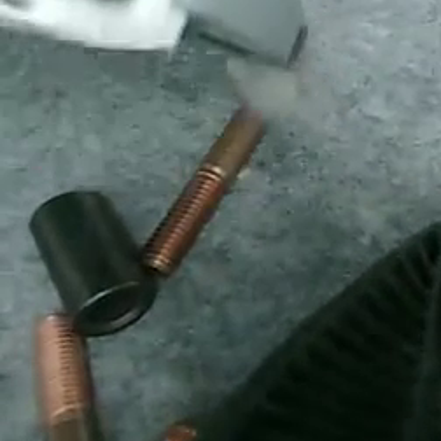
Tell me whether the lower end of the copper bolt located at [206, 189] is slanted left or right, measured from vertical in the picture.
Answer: left
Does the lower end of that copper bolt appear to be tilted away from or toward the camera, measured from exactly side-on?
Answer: toward
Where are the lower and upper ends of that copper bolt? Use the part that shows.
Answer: [152, 271] and [257, 113]
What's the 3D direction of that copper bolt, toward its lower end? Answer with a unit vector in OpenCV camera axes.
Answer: x=-0.45, y=0.81, z=-0.36
